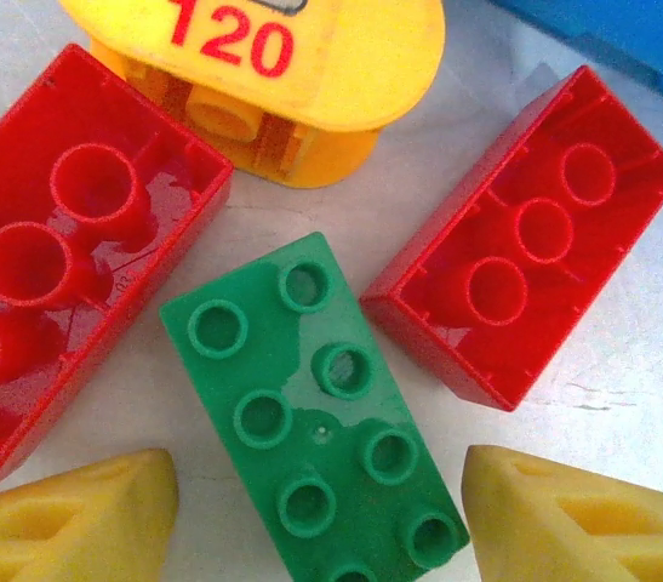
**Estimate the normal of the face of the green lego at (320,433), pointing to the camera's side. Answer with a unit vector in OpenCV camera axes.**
x=0.25, y=-0.10, z=-0.96

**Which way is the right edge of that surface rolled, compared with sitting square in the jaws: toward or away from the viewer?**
Away.

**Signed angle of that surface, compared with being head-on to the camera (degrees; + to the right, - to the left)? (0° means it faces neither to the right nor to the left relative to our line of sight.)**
13

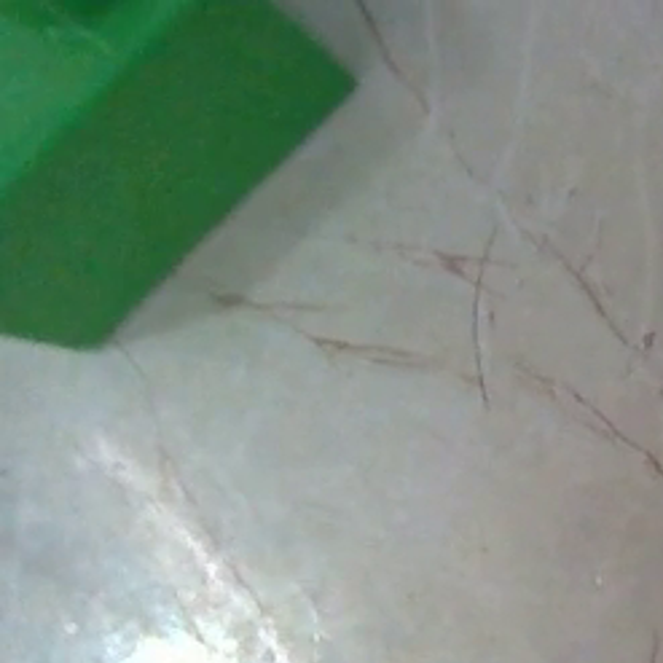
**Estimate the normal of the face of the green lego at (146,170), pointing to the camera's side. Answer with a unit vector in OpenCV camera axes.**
x=0.42, y=0.63, z=-0.65

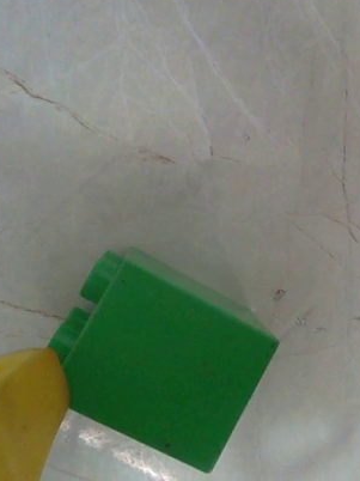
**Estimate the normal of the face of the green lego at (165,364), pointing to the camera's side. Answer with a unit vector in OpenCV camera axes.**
x=-0.01, y=0.07, z=-1.00

